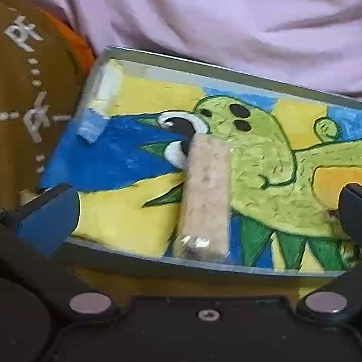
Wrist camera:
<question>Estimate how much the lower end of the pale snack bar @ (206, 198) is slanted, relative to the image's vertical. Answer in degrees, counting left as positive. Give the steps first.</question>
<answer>Ends: lower (200, 262); upper (211, 135)
Result: 5</answer>
